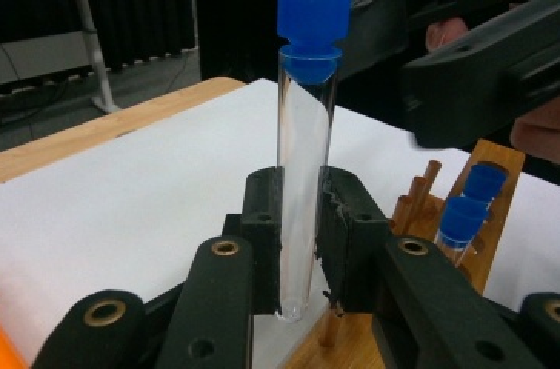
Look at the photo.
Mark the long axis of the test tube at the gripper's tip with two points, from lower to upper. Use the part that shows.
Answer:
[290, 322] and [311, 46]
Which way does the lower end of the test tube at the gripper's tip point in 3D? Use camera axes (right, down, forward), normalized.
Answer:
(-0.03, 0.84, 0.54)
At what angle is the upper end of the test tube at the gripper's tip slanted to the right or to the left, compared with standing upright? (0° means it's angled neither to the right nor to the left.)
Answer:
4 degrees left
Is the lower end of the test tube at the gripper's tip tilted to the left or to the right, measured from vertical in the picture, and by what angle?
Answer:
4 degrees left
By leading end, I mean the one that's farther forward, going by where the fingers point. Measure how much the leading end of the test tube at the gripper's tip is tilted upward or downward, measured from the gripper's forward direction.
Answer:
75 degrees down
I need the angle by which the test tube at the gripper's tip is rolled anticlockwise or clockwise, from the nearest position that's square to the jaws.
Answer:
1 degree clockwise
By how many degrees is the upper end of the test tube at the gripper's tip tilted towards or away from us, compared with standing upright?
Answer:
5 degrees away
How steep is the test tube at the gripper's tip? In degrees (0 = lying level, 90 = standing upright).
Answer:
83 degrees
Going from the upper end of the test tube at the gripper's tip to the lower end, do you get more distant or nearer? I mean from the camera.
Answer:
more distant
